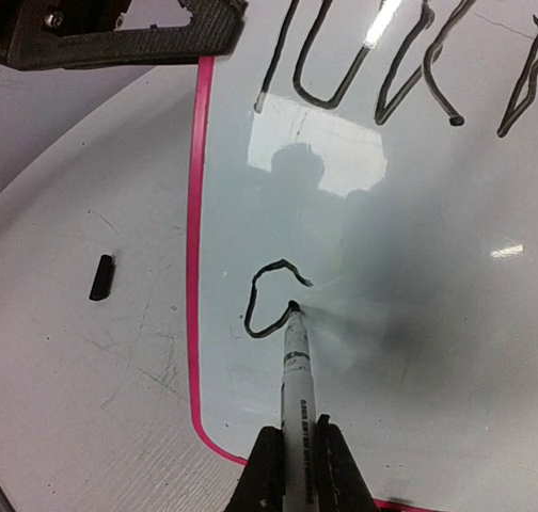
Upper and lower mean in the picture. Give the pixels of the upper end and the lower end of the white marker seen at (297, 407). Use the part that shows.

(295, 303) and (300, 511)

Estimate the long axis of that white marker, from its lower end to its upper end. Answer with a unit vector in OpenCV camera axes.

(0.05, -0.44, 0.89)

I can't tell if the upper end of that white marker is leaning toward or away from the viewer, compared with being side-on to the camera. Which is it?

away

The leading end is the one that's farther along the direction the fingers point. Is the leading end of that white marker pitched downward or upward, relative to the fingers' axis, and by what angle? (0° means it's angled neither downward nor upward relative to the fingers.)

0 degrees

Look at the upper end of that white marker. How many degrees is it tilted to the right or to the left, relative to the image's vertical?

1 degree left

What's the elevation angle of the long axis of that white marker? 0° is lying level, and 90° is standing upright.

32 degrees

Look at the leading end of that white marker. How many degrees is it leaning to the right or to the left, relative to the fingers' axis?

1 degree left

